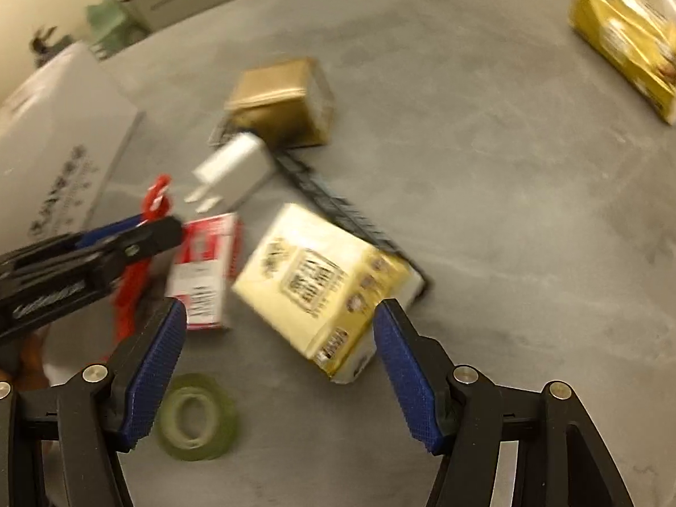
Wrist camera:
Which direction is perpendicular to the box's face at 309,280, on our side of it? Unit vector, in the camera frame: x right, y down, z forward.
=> x=-0.43, y=-0.40, z=-0.81
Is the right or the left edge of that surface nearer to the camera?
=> The right edge
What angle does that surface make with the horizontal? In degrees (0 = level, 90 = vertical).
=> 10°
